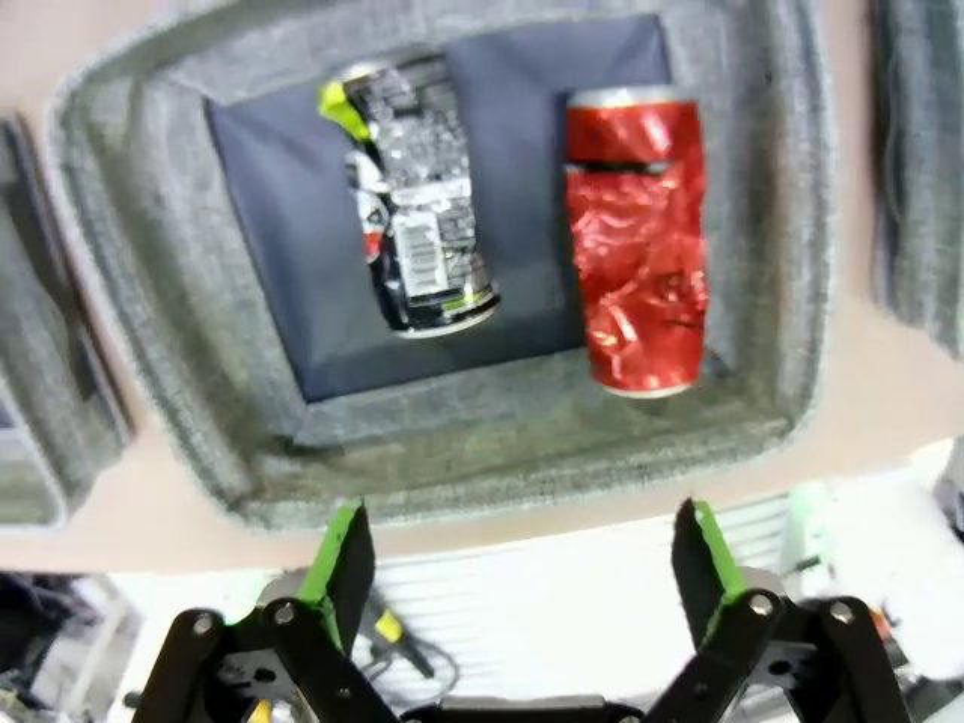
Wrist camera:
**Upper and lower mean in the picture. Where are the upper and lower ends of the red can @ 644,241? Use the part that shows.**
630,87 and 650,397

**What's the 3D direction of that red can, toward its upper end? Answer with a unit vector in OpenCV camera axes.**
(-0.15, -0.90, -0.41)

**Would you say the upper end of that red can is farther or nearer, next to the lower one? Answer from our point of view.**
Nearer.

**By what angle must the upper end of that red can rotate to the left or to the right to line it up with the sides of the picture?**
Turn it 4° right.

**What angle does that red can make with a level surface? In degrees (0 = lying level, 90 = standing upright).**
4°.

